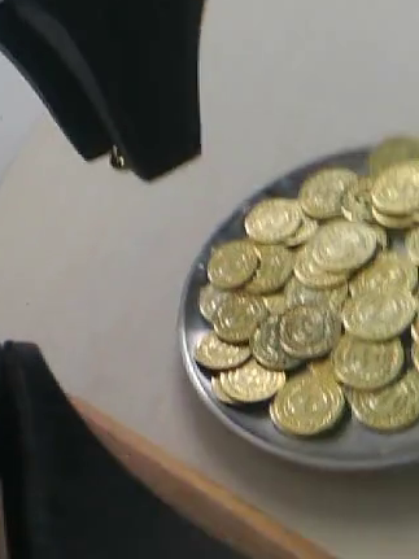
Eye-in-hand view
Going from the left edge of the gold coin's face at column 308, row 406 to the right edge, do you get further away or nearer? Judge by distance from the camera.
Nearer.
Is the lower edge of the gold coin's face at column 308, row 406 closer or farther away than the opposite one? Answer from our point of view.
Closer.
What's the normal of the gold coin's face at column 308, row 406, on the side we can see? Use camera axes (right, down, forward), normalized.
[-0.46, -0.58, -0.67]
